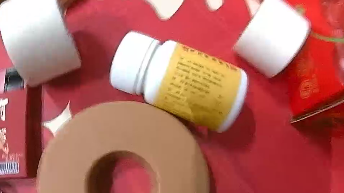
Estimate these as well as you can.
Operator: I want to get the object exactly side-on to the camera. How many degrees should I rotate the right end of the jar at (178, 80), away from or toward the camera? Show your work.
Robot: Ends: right (241, 108); left (114, 56)
Axis, left to right (right, down, forward): x=0.92, y=0.38, z=-0.05
Result: turn it 3 degrees away from the camera
